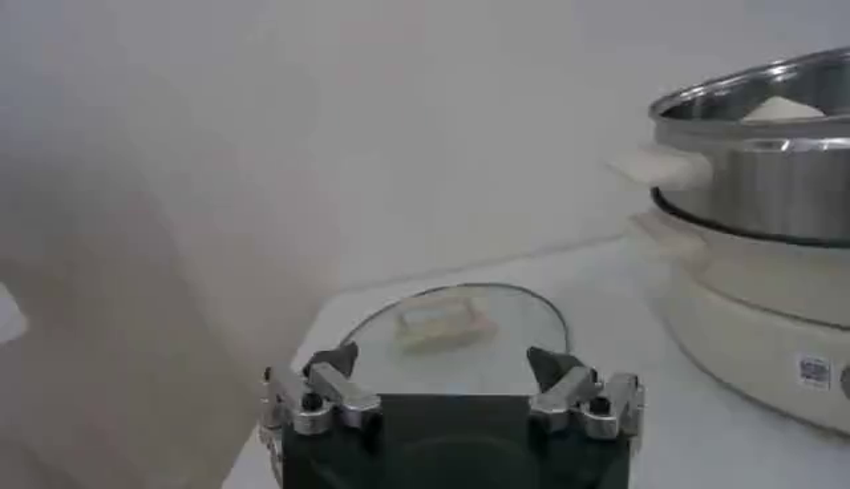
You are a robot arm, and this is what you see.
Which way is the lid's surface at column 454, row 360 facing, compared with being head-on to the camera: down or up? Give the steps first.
Normal (right, down, forward): x=-0.26, y=-0.89, z=-0.37
Result: up
